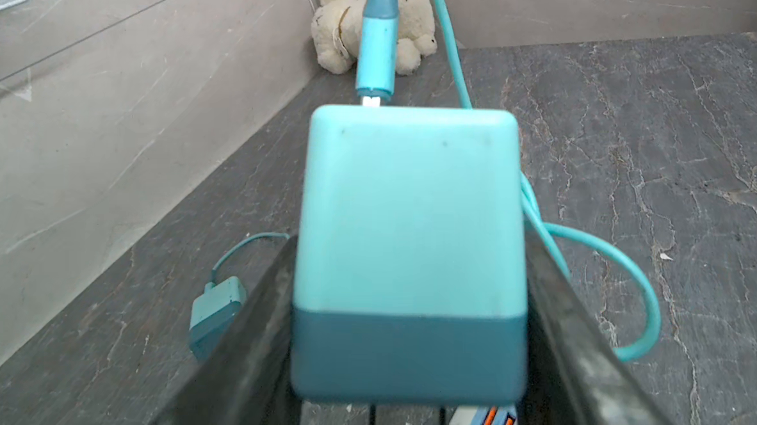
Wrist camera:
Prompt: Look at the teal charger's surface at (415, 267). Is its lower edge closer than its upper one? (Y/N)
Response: N

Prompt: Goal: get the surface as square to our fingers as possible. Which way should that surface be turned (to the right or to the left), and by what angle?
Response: turn it right by 3°

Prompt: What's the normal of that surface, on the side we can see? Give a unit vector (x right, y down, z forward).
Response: [-0.10, 0.14, -0.99]

